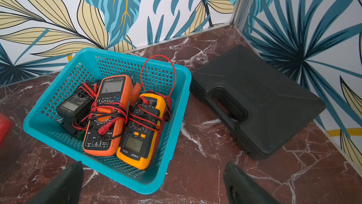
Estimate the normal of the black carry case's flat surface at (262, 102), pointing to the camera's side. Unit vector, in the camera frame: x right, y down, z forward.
(0.02, -0.46, -0.89)
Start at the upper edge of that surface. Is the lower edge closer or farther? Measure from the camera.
closer
